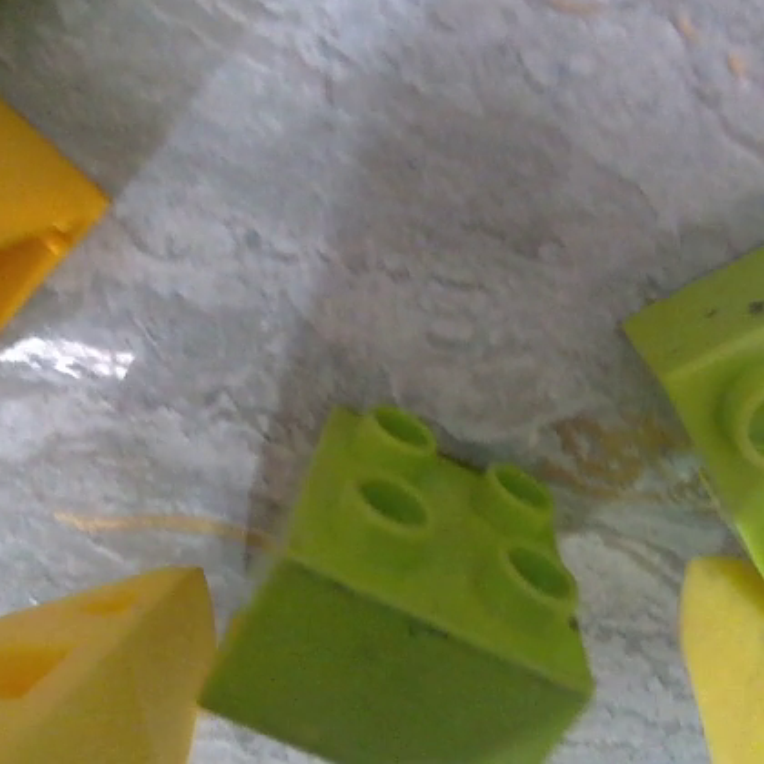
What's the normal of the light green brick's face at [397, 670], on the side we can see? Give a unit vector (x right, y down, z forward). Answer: (-0.07, 0.36, -0.93)
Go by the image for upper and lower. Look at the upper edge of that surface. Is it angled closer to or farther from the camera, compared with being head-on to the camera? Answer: closer to the camera
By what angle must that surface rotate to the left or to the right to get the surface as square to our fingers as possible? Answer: 0 deg
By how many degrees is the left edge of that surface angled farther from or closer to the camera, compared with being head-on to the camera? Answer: farther from the camera by 3 deg
